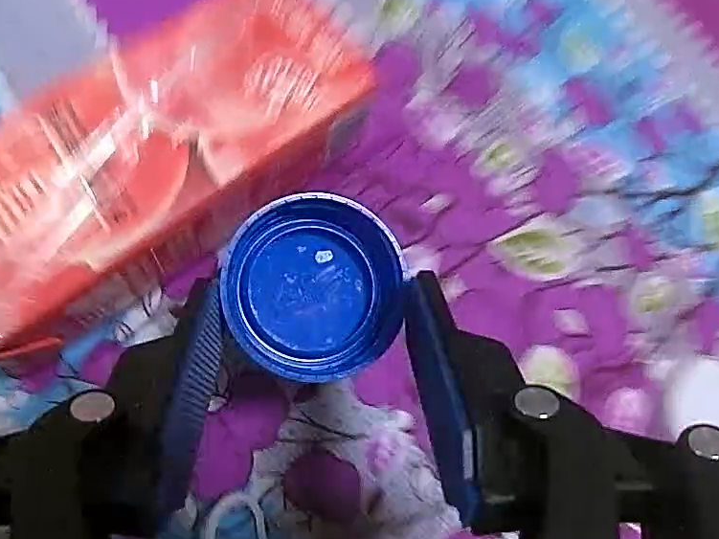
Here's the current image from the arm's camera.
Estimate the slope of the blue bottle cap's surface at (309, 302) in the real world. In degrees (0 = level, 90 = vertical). 1°
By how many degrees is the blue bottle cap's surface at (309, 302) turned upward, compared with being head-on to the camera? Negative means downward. 12
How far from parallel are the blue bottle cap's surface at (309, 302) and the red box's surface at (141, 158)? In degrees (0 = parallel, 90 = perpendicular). 1°
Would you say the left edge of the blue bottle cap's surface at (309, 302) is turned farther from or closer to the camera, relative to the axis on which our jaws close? closer
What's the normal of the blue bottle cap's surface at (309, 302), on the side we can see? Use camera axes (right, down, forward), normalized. x=0.21, y=-0.27, z=-0.94
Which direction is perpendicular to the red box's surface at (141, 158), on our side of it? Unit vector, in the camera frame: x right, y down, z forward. x=0.20, y=-0.28, z=-0.94
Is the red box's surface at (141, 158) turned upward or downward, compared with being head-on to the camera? up
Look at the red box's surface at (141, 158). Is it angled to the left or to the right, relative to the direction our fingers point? right
